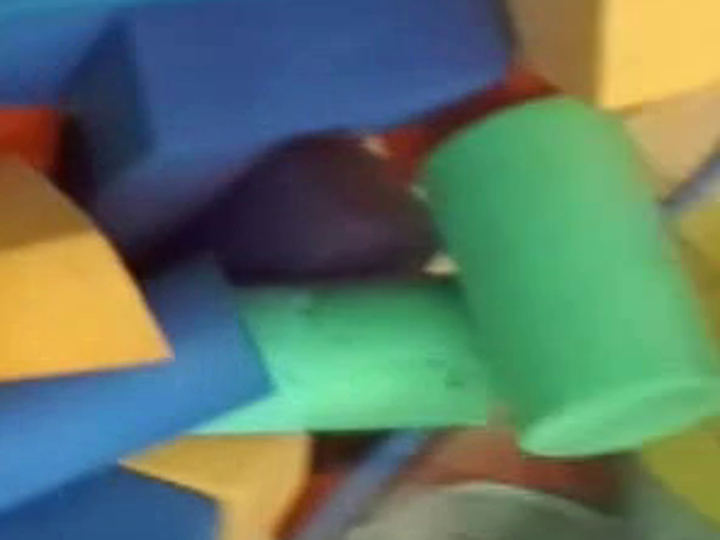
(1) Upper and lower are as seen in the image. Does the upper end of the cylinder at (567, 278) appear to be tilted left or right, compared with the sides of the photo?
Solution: left
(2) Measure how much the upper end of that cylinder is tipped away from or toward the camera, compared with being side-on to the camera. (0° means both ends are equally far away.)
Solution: away by 21 degrees
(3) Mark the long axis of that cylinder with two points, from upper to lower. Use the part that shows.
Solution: (517, 105) and (618, 452)
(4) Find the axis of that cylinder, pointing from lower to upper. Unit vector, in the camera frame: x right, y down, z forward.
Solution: [-0.23, -0.89, 0.38]
